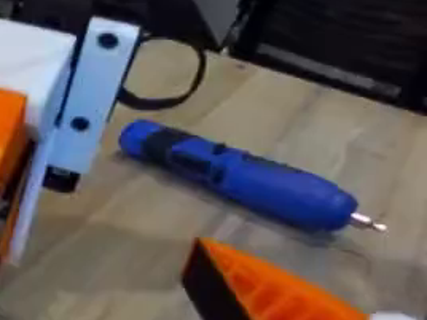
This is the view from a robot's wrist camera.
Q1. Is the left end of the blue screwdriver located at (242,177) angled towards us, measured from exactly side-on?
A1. no

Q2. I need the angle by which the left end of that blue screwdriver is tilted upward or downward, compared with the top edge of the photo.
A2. upward by 21°

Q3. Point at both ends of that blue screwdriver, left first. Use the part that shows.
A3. (122,132) and (385,231)

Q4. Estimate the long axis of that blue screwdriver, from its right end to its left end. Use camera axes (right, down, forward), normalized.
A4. x=-0.90, y=-0.40, z=0.18

